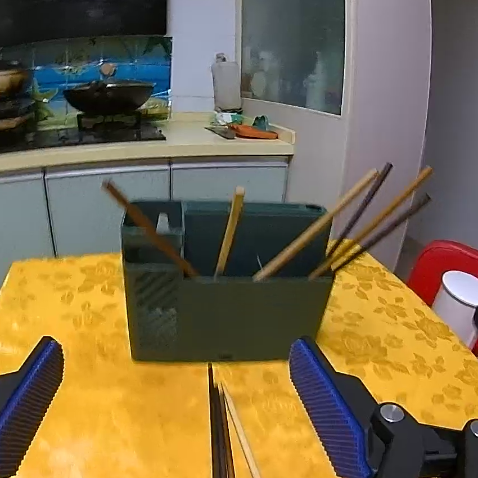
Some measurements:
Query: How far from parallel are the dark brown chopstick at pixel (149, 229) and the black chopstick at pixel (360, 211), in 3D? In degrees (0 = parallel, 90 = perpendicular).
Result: 69°
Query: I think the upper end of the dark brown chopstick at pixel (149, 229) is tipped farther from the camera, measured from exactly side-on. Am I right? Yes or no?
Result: no
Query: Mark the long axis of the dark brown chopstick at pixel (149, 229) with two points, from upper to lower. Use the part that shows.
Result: (104, 180) and (195, 279)
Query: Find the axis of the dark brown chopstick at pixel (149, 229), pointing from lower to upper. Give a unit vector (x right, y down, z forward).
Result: x=-0.40, y=-0.60, z=-0.69
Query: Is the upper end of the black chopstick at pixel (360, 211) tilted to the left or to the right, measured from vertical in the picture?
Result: to the right
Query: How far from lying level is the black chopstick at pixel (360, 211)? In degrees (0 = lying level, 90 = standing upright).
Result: 57°
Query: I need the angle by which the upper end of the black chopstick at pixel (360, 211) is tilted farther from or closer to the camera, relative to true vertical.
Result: 25° farther from the camera
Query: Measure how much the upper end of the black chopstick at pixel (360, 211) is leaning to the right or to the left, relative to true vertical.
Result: 24° to the right
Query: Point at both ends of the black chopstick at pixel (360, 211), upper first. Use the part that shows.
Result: (390, 162) and (327, 258)
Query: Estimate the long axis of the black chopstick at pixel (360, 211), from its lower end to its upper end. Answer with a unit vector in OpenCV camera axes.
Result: x=0.57, y=-0.81, z=-0.15
